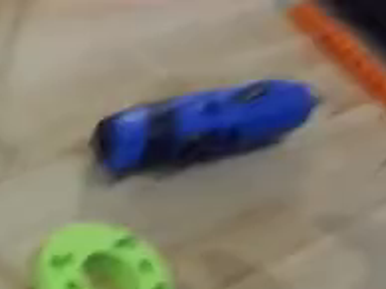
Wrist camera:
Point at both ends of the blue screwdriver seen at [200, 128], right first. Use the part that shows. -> [317, 102] and [93, 153]
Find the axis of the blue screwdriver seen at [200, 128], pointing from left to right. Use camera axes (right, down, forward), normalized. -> (0.71, -0.14, 0.69)
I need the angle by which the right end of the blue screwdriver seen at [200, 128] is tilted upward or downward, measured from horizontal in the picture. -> 13° upward
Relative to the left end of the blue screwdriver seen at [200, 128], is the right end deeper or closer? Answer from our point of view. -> deeper
